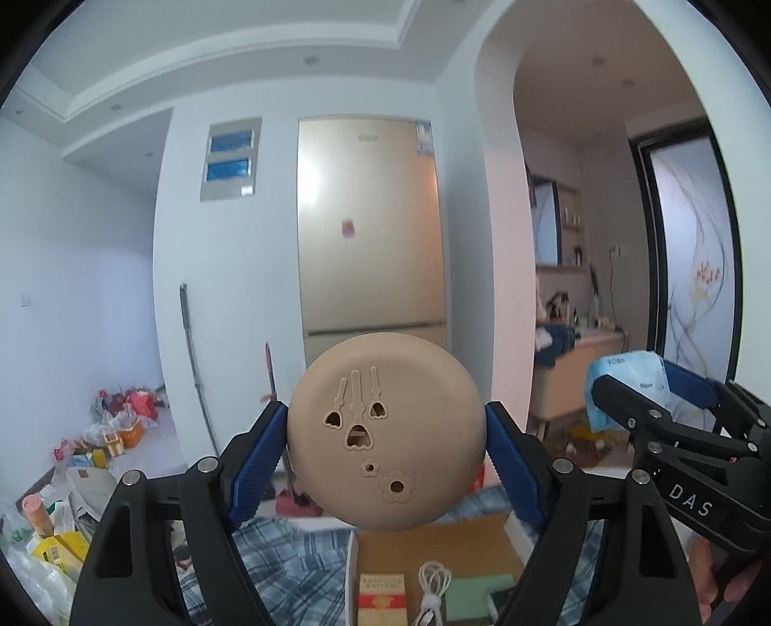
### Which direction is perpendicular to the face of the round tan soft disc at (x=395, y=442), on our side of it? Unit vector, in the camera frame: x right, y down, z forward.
x=-0.04, y=-0.36, z=-0.93

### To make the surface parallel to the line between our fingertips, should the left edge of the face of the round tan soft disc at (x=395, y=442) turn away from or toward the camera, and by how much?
turn it toward the camera by 3 degrees

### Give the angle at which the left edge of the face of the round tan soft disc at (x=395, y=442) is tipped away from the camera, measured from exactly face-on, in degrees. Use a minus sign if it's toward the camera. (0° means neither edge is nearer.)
0

